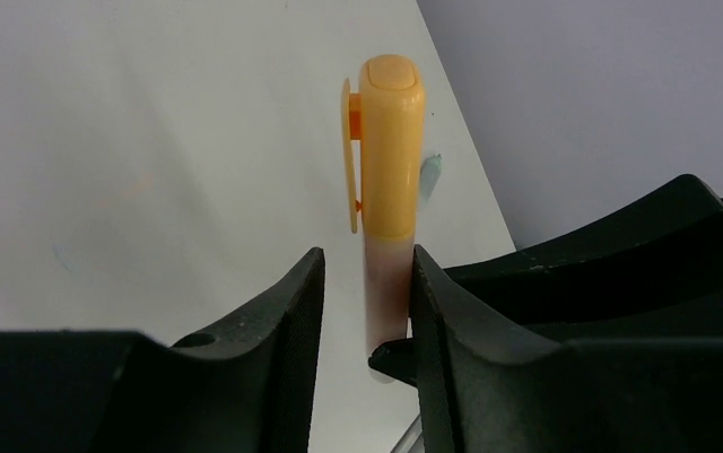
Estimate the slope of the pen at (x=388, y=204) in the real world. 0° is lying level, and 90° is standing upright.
35°
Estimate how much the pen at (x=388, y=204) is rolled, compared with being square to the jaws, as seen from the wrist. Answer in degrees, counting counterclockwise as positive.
1
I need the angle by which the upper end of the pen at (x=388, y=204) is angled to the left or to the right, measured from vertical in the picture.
0°
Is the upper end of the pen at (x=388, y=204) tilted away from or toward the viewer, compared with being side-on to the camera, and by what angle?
Toward the viewer by 45°
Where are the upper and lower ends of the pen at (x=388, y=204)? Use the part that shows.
(x=388, y=55) and (x=389, y=354)
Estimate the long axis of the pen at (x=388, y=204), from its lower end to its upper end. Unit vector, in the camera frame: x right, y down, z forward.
(-0.04, -0.73, -0.68)
